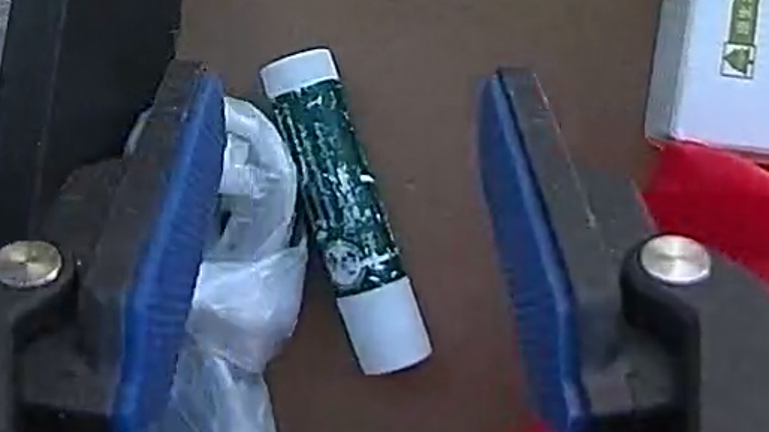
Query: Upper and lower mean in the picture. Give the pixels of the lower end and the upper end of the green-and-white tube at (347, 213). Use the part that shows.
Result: (400, 371) and (296, 52)
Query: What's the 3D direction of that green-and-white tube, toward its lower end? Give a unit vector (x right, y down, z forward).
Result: [0.31, 0.95, 0.06]
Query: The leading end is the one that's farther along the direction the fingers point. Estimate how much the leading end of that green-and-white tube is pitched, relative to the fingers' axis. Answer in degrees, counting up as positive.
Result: 55
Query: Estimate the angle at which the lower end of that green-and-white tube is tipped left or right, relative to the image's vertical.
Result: right by 18°
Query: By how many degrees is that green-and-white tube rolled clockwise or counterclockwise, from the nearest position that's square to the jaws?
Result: counterclockwise by 21°
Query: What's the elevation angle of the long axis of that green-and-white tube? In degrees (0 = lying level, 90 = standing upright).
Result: 0°
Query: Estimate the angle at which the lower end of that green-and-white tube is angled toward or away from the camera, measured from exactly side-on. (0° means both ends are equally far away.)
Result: away by 3°
